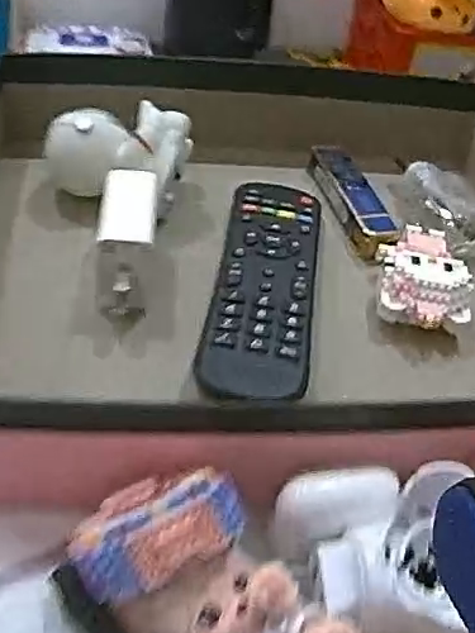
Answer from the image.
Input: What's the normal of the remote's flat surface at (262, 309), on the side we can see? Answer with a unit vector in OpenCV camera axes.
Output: [0.14, -0.73, -0.67]
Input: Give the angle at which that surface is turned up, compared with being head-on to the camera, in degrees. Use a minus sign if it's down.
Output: 48
